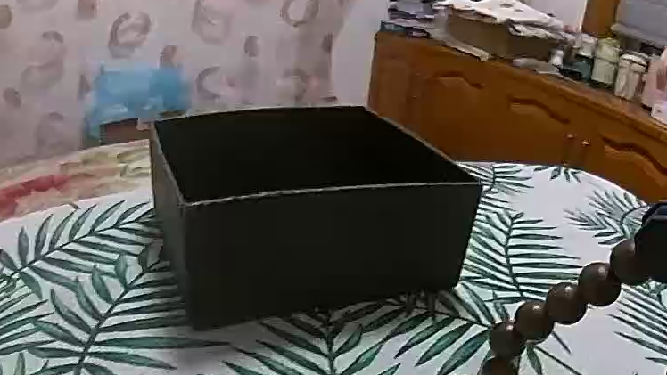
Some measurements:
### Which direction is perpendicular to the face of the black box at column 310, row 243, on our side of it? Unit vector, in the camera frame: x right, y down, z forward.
[0.37, 0.40, -0.84]

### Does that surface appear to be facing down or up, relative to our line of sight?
Down.

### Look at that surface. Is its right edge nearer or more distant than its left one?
More distant.

